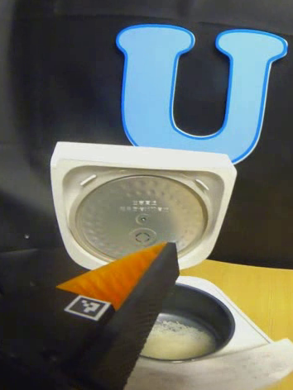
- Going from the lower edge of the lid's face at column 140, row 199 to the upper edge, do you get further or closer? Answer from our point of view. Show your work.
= Normal (right, down, forward): [0.18, 0.58, -0.80]
Result: closer
